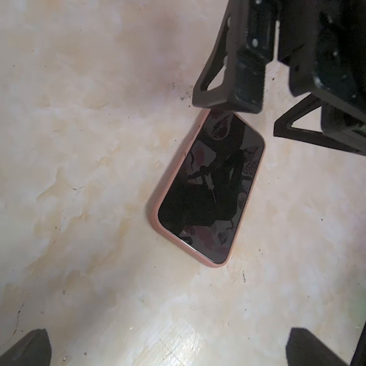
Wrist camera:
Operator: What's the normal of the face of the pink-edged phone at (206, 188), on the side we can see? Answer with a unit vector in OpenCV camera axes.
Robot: (0.43, -0.36, -0.83)
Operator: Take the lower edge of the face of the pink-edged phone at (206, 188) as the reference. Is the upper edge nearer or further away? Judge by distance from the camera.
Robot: further away
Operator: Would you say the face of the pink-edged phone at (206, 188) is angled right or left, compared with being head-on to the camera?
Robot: right
